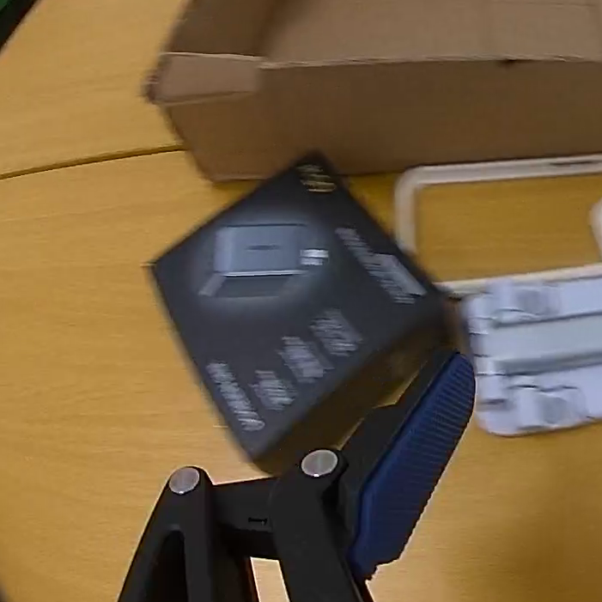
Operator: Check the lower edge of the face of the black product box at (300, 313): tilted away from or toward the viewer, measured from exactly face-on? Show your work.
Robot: Normal (right, down, forward): [-0.28, -0.45, -0.85]
Result: toward
